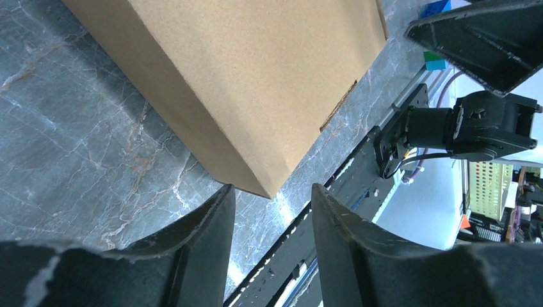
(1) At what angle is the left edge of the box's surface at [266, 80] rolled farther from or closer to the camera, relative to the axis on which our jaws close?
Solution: Closer by 44 deg
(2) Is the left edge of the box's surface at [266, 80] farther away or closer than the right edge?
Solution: Closer
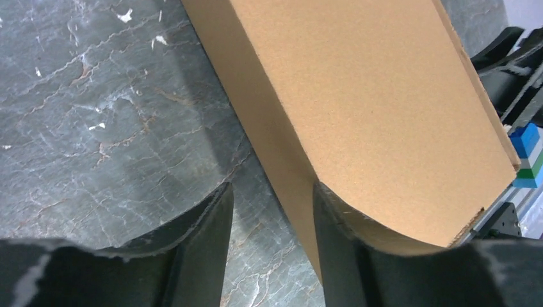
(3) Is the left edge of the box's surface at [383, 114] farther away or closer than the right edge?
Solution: Closer
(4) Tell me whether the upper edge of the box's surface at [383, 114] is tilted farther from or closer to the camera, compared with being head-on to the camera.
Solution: Farther
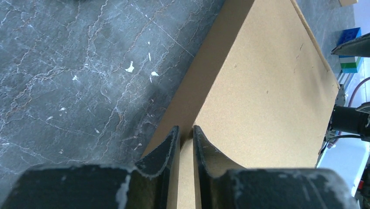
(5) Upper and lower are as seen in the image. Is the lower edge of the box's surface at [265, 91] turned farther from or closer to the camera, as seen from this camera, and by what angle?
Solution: Farther by 3 deg
